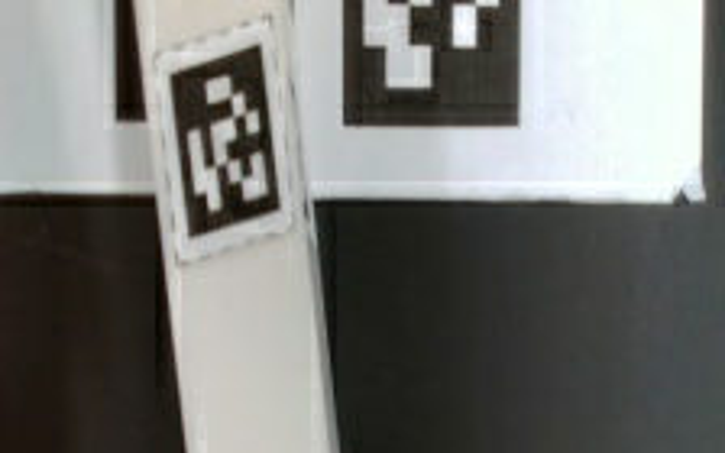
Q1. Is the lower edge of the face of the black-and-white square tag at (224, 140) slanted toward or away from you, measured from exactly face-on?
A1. Toward.

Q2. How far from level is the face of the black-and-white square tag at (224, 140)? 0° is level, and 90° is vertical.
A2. 2 degrees.

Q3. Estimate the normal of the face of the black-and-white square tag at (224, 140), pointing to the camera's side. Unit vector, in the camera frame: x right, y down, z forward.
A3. (0.03, -0.08, -1.00)

